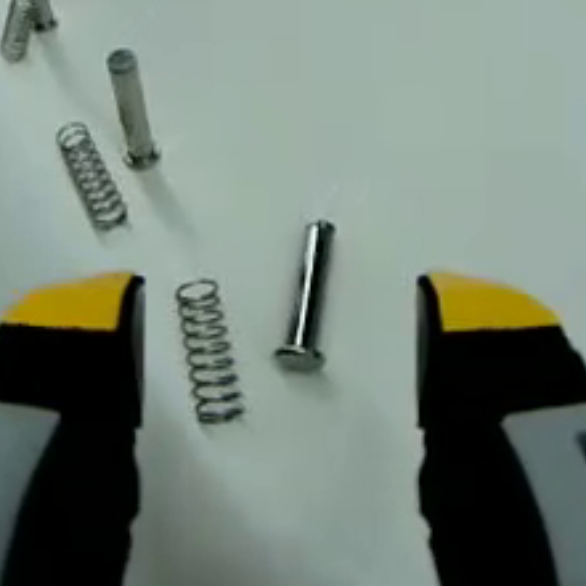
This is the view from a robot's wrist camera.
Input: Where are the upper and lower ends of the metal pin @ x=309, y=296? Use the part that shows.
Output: x=320, y=220 and x=297, y=370
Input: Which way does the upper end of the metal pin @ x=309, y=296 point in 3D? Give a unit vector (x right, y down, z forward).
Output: (0.14, -0.84, 0.52)
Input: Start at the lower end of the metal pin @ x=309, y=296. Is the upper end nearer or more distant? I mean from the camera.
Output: more distant
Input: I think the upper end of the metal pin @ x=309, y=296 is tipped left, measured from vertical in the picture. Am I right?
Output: no
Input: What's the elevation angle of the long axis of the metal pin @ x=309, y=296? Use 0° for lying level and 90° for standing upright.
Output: 6°
